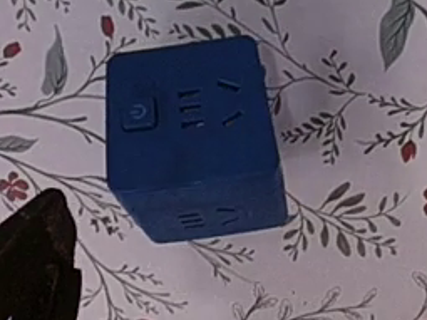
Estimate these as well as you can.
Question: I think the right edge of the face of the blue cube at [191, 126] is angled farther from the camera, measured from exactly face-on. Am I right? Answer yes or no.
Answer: No

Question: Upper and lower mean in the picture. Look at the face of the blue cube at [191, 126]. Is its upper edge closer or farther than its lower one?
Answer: Farther

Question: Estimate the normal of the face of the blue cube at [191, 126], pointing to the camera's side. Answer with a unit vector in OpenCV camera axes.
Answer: [-0.11, -0.37, -0.92]

